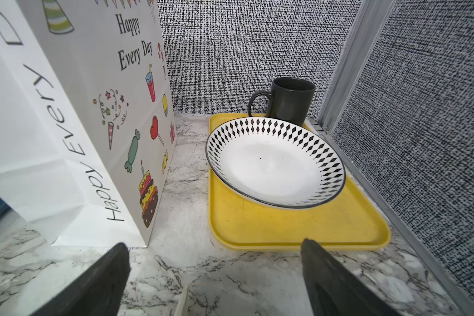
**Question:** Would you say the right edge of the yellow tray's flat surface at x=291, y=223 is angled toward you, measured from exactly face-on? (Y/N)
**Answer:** N

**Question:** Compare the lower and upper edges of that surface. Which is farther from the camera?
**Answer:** Upper

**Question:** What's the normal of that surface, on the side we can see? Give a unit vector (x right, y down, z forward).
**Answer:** x=0.10, y=-0.79, z=-0.61

